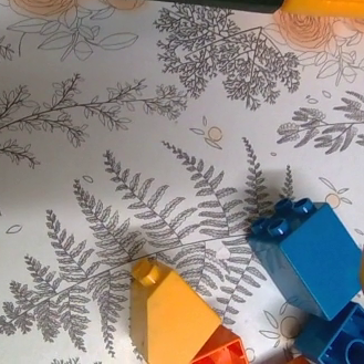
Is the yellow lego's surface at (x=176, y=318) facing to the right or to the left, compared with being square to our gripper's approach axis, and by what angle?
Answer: 17 deg to the right.
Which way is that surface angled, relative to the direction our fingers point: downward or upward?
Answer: Upward.
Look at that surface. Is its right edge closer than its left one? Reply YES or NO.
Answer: NO
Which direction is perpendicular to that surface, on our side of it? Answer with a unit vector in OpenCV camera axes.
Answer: (0.31, -0.04, -0.95)
